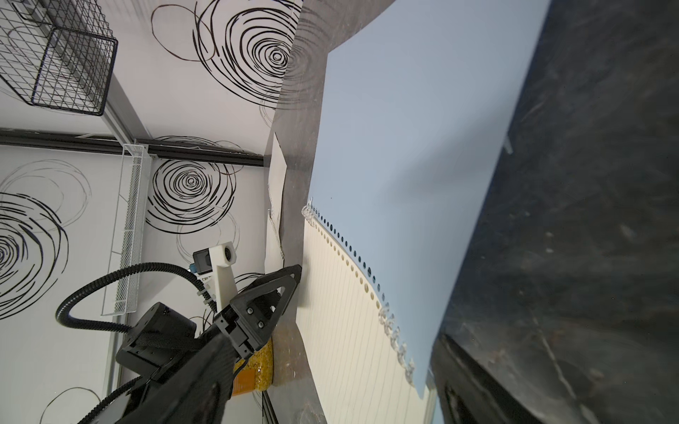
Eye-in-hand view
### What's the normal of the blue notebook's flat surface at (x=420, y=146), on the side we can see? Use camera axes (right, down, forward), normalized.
x=-0.91, y=0.00, z=-0.42

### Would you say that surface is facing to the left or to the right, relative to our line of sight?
left

